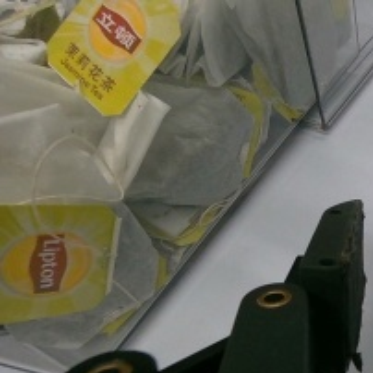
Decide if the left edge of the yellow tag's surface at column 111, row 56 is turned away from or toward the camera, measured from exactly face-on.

away

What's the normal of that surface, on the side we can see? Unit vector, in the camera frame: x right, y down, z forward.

(-0.57, -0.07, -0.82)

